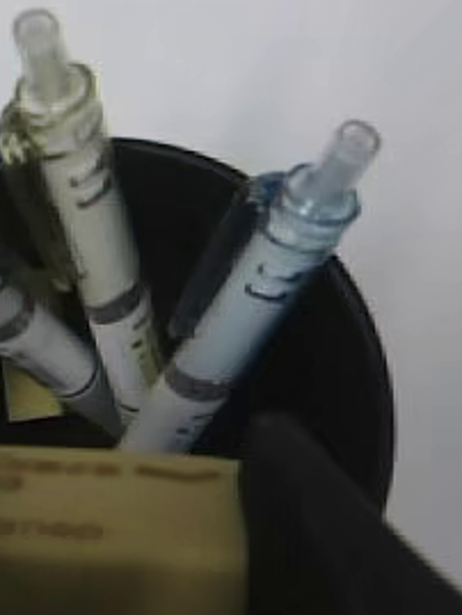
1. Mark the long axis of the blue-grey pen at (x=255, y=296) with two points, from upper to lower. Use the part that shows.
(x=372, y=127) and (x=141, y=462)
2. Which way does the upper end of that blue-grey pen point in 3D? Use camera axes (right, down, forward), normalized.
[0.36, -0.54, -0.76]
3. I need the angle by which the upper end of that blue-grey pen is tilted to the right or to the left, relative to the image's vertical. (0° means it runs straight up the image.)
34 degrees to the right
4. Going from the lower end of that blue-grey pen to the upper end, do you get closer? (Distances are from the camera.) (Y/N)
Y
